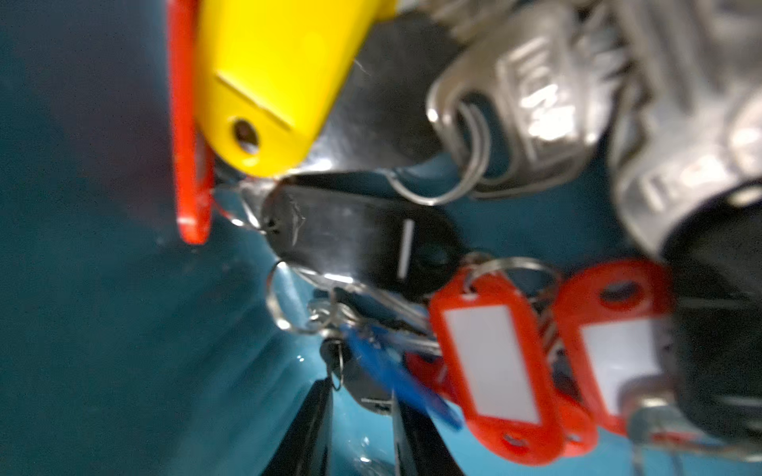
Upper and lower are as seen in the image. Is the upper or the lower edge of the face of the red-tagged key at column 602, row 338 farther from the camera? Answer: the lower edge
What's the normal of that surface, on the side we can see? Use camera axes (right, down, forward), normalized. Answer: [-0.39, 0.38, -0.84]
